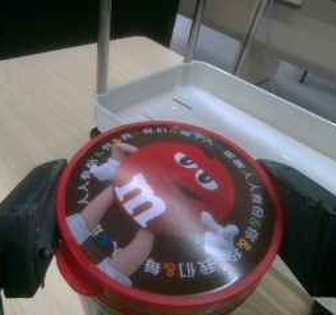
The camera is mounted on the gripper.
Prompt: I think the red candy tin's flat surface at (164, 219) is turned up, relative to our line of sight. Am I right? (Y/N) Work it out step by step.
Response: Normal (right, down, forward): x=0.14, y=-0.66, z=-0.74
Result: Y

